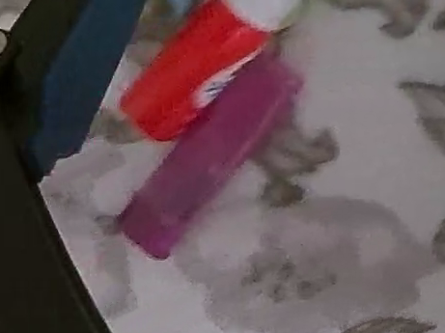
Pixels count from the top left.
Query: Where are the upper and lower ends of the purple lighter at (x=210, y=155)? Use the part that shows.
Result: (x=283, y=62) and (x=134, y=244)
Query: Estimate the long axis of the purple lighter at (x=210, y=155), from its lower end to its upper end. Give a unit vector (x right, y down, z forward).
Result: (0.58, -0.75, -0.32)
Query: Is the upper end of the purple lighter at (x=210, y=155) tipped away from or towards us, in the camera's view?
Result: towards us
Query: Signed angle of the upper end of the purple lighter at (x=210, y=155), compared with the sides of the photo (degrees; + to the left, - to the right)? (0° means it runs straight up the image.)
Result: -39
